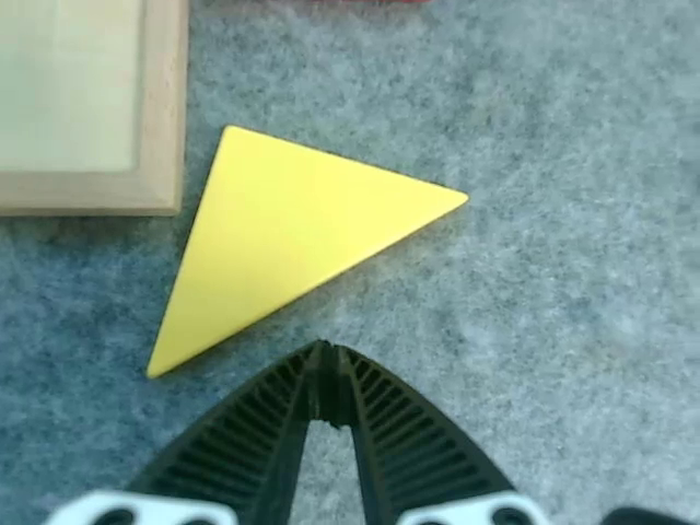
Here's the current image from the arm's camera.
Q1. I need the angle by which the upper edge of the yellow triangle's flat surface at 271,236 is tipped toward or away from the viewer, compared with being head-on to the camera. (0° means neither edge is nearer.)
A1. 12 degrees away.

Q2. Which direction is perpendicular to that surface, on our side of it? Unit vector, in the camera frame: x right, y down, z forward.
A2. [0.03, -0.15, -0.99]

